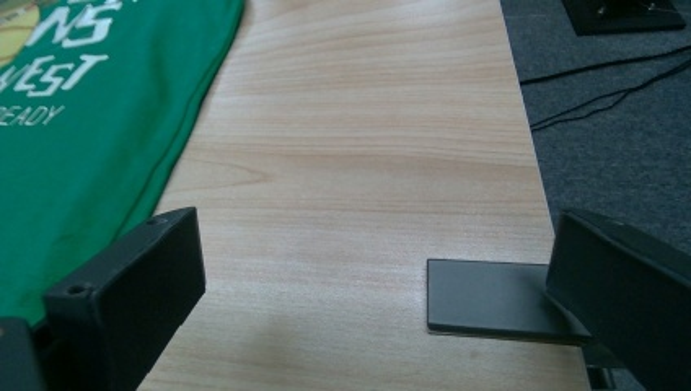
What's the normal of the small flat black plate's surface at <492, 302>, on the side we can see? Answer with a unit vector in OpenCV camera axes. x=-0.14, y=-0.55, z=-0.82
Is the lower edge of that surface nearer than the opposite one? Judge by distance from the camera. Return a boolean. true
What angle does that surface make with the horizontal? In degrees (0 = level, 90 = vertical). 2°
